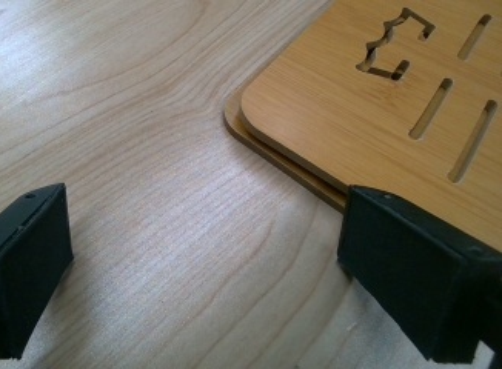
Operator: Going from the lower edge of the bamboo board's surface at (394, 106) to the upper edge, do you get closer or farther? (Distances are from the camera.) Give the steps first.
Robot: Normal (right, down, forward): [0.20, -0.46, -0.86]
Result: farther
